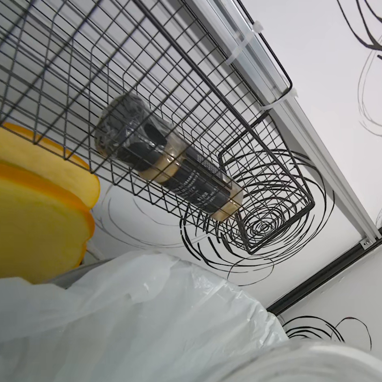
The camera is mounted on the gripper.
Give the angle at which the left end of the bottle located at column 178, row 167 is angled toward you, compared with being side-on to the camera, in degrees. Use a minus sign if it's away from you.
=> 31
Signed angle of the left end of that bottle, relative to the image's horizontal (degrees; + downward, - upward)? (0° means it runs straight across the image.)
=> -36
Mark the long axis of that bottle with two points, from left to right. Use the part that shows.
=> column 102, row 112 and column 238, row 209
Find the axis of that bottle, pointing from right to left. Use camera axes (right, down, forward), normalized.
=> x=-0.71, y=-0.45, z=-0.55
